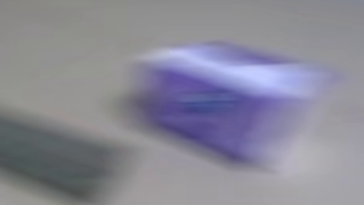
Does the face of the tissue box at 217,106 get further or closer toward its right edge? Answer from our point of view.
Closer
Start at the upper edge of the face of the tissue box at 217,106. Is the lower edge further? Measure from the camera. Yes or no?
Yes
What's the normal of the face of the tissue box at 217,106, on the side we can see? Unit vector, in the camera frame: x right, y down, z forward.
x=-0.47, y=0.24, z=-0.85
